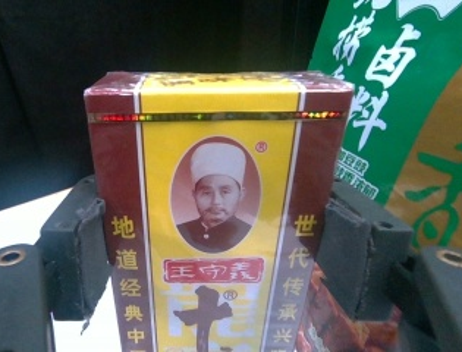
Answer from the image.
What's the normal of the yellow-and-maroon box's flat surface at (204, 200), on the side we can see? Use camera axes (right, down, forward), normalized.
(0.13, 0.39, -0.91)
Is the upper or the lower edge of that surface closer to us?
the upper edge
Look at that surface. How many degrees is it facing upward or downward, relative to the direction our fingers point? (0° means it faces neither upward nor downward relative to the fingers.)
downward by 5°
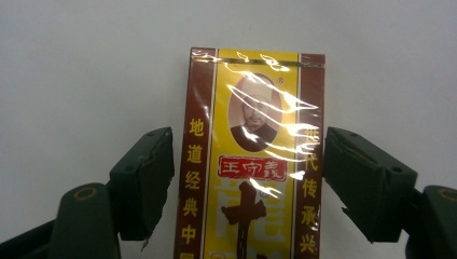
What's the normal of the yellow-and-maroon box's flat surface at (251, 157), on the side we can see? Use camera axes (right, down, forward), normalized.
(0.01, -0.06, -1.00)
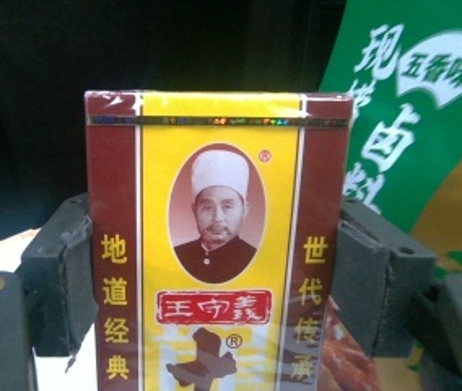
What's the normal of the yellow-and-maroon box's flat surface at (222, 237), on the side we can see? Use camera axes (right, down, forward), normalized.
(0.15, 0.25, -0.96)
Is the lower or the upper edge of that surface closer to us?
the upper edge
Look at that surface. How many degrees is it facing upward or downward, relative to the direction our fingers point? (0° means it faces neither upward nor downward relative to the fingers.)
upward by 3°
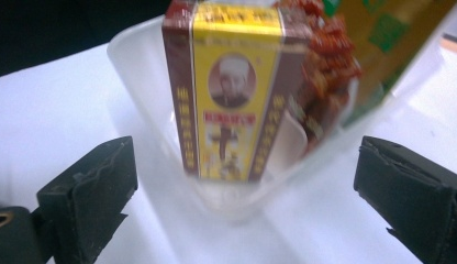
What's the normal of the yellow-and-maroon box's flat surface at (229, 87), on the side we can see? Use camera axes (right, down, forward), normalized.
(-0.08, 0.76, -0.64)
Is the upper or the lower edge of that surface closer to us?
the upper edge
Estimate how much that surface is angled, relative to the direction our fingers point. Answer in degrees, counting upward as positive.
-32
